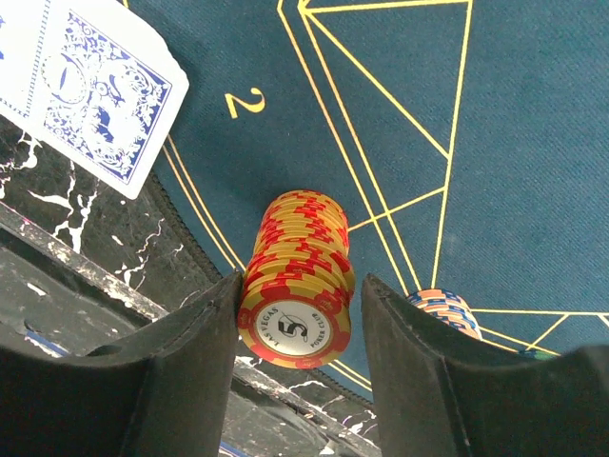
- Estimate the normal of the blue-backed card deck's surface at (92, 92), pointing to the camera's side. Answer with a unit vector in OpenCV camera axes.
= x=-0.18, y=0.50, z=-0.85
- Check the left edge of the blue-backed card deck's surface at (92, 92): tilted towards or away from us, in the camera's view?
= Away from us.
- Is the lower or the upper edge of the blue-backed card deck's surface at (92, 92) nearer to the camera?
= The upper edge.
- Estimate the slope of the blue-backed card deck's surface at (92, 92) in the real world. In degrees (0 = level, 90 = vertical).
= 3 deg.
